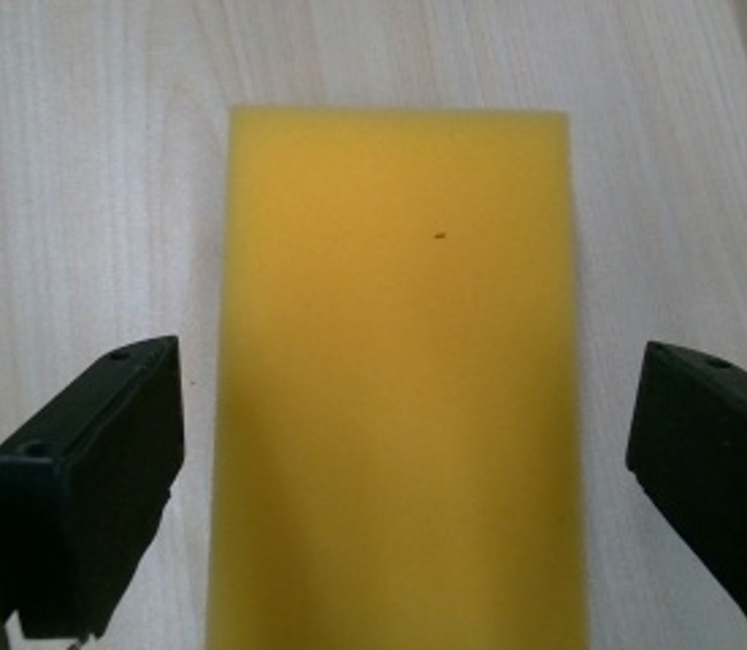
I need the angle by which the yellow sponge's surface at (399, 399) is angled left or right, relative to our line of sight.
5 degrees right
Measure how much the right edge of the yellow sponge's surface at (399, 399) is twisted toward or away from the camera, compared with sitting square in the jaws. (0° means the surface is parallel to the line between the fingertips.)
0 degrees
